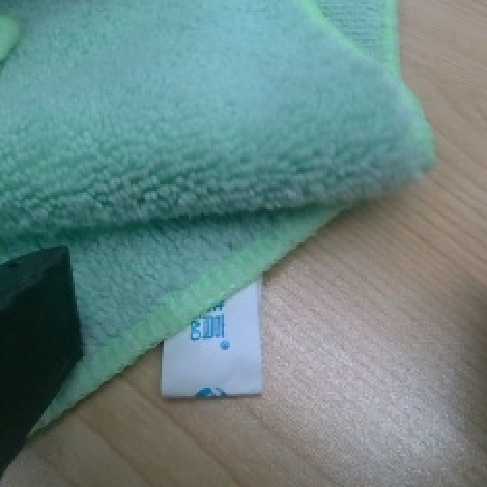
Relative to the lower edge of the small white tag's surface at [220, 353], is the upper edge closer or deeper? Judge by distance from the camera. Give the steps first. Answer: Normal (right, down, forward): (-0.04, -0.41, -0.91)
Result: Deeper
